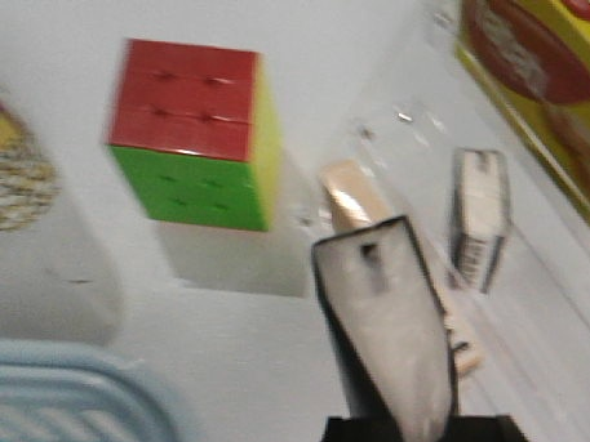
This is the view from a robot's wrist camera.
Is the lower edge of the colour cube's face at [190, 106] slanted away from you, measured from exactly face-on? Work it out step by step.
Normal (right, down, forward): (-0.07, -0.49, -0.87)
Result: No
